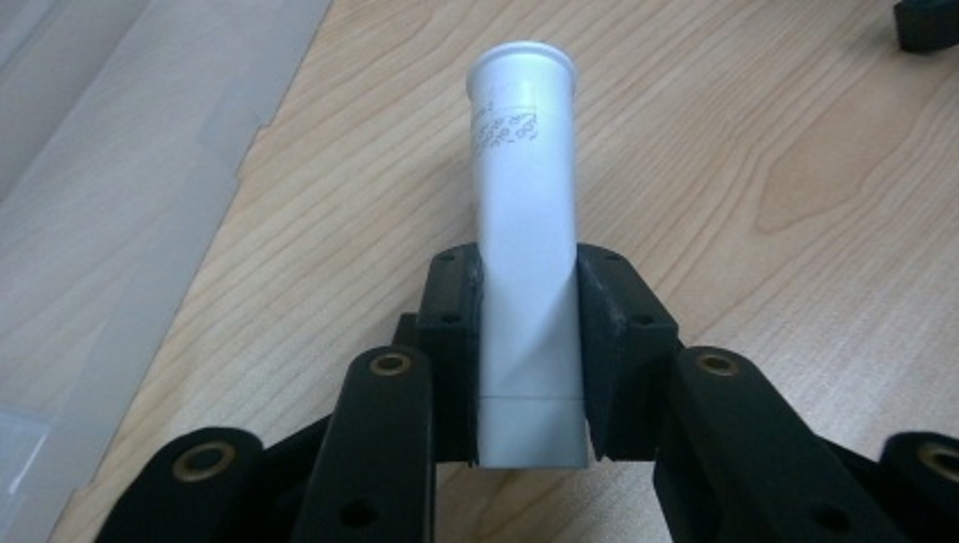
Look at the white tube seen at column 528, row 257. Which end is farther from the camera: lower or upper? The upper end
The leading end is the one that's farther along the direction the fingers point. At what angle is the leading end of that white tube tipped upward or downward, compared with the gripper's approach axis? 61 deg upward
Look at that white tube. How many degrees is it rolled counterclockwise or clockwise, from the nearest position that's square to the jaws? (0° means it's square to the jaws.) 0 deg
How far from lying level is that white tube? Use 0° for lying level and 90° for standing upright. 13 deg
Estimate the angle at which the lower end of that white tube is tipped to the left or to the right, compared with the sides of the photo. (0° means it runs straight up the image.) 1 deg to the right
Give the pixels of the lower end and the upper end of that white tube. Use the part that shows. column 534, row 468 and column 523, row 42
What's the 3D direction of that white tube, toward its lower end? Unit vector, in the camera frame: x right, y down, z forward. x=0.01, y=0.98, z=-0.20
